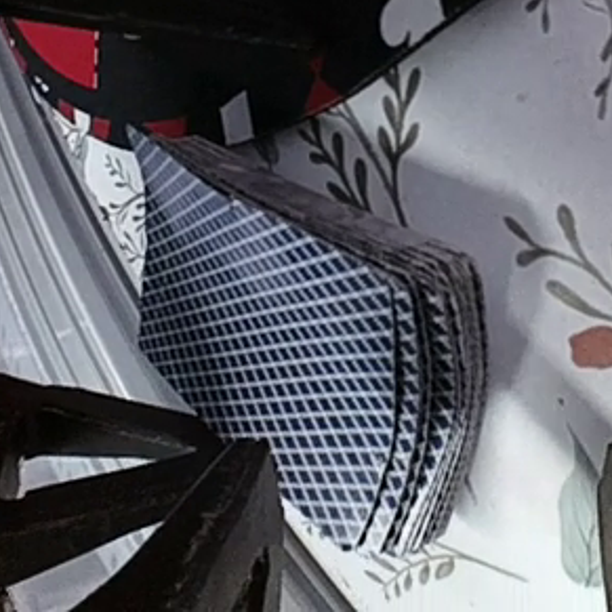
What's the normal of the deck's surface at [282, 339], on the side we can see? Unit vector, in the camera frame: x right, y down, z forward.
x=-0.74, y=0.28, z=-0.61
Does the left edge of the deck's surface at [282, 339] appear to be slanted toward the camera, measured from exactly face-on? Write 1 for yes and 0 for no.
0
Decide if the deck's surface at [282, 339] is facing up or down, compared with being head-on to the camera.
Down.
